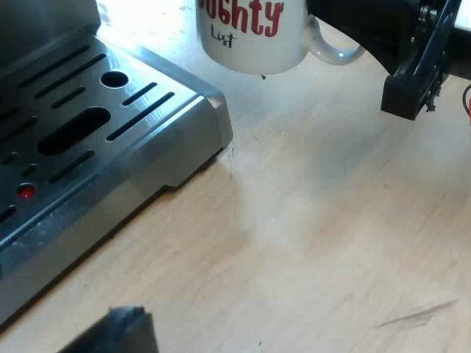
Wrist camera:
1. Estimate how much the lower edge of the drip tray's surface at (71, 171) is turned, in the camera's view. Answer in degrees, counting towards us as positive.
43
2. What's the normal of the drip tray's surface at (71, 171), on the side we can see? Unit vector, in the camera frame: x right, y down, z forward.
x=0.10, y=-0.68, z=-0.73
